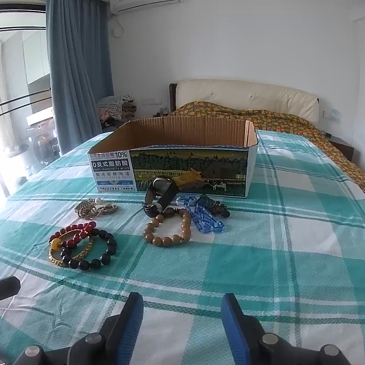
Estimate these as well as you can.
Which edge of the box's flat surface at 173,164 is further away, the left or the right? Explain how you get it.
Normal (right, down, forward): [-0.20, 0.48, -0.86]
Result: Left.
